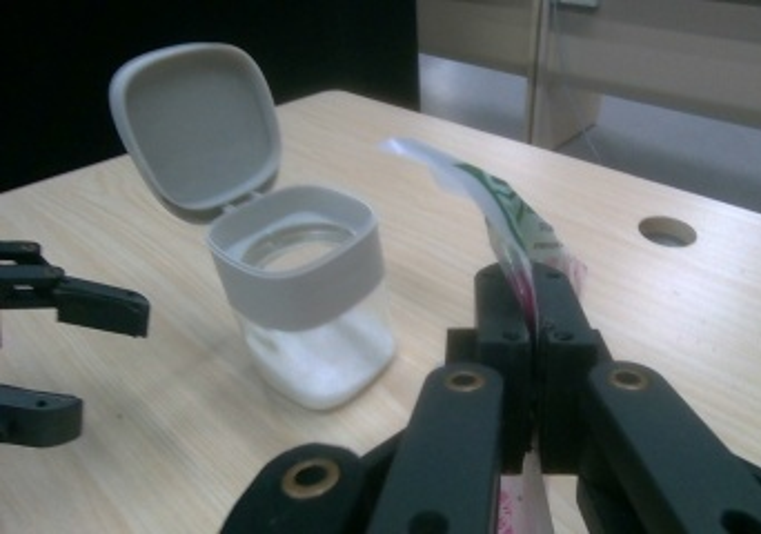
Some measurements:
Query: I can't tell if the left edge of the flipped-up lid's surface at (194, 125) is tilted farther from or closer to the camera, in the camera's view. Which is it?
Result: Closer
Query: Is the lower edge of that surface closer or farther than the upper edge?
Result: Farther
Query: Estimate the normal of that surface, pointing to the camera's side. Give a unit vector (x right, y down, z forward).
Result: x=0.76, y=0.35, z=-0.55
